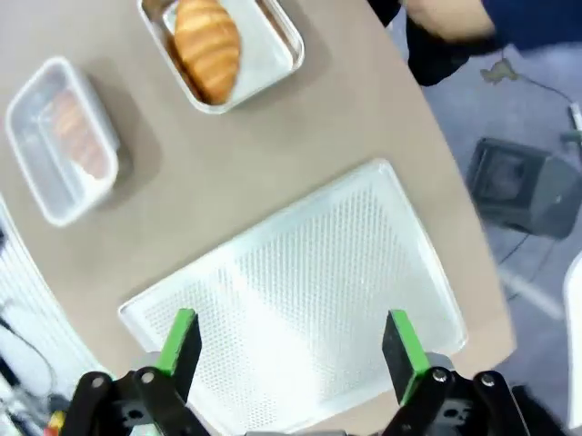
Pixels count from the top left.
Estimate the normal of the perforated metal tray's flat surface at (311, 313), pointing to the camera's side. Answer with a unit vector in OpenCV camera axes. x=0.00, y=0.19, z=-0.98
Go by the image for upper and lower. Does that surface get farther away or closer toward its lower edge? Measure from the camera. farther away
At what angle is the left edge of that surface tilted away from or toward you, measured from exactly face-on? 3° toward me
